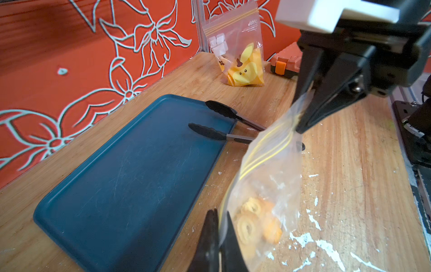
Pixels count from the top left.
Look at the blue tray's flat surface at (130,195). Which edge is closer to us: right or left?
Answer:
right
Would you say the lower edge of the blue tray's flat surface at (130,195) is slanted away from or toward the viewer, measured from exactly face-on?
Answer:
toward
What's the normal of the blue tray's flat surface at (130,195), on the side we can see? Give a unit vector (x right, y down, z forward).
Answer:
[-0.10, -0.68, -0.72]
